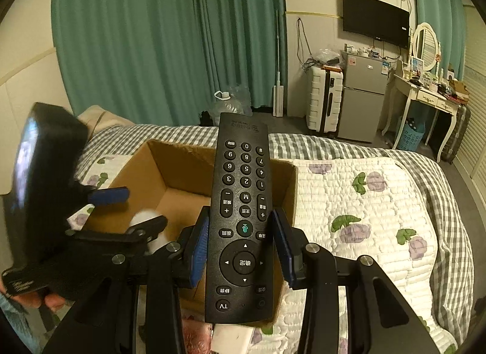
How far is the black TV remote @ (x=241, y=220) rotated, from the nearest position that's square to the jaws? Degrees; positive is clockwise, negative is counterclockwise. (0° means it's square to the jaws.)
2
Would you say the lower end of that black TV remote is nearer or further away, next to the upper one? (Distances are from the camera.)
Nearer
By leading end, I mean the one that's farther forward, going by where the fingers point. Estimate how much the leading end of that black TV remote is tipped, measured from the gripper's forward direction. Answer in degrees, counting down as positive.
-46
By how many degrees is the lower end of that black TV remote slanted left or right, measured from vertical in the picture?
Left by 2°
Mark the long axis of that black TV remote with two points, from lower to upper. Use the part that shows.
(x=237, y=324) and (x=245, y=113)
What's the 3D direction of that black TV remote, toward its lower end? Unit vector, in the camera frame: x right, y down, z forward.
[-0.03, 0.90, -0.43]
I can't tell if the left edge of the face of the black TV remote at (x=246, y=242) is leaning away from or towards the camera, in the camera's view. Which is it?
Towards the camera
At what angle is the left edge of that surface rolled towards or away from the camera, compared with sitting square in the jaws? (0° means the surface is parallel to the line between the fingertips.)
Towards the camera by 17°
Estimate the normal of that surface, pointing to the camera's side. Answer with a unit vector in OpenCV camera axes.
[0.29, -0.40, -0.87]
